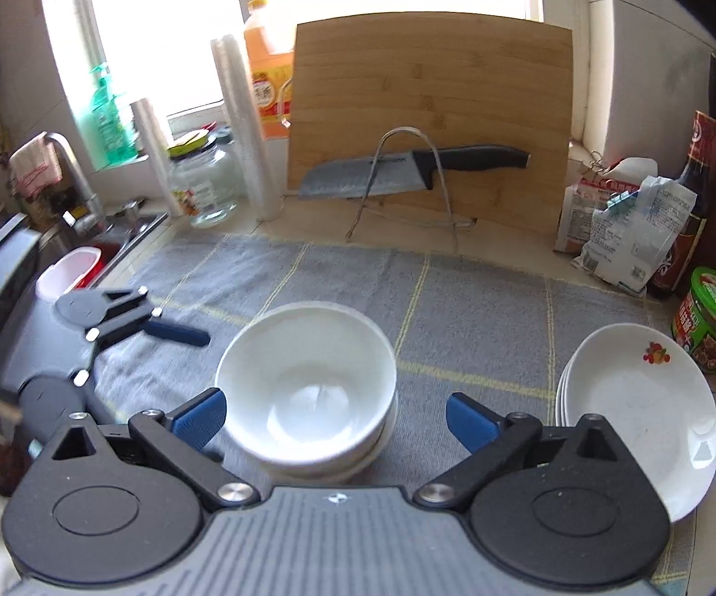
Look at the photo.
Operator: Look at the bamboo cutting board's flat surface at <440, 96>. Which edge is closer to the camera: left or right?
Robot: right
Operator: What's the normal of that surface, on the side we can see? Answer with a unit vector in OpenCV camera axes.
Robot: [-0.43, 0.34, -0.84]
